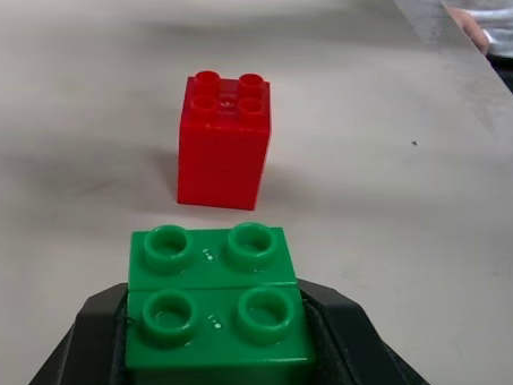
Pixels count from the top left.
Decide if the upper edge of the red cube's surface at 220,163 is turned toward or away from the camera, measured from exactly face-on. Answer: toward the camera
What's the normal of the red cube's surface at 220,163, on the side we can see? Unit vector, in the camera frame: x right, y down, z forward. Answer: [0.04, 0.58, -0.82]
